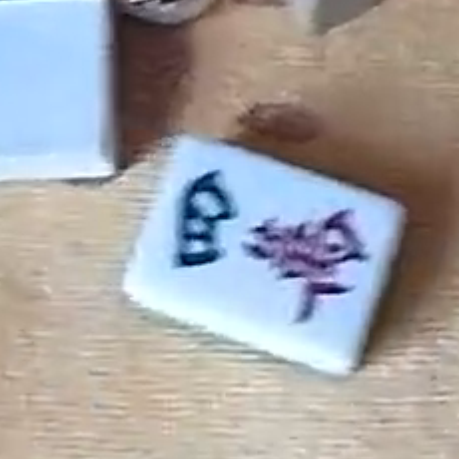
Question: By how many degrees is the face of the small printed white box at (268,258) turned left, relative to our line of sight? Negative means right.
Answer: 0

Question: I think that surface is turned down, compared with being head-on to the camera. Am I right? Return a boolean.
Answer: False

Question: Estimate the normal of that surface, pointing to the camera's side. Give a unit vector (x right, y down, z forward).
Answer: [-0.03, -0.20, -0.98]

